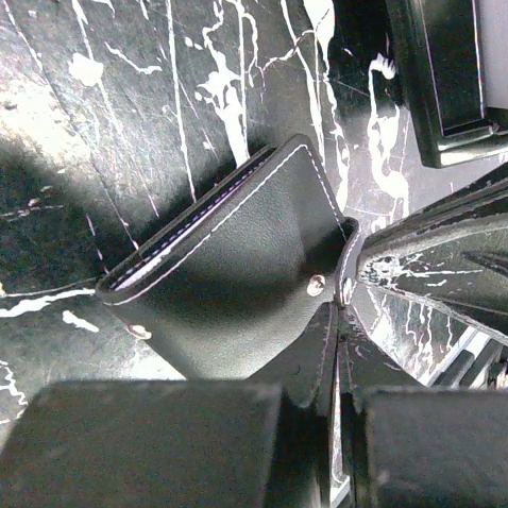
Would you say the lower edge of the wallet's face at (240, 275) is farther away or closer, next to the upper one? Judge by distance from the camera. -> farther away
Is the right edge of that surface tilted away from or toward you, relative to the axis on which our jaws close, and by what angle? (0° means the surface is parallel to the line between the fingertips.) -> 47° away
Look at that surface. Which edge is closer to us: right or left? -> left
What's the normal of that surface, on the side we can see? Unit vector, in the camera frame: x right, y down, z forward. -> (0.58, 0.26, -0.77)
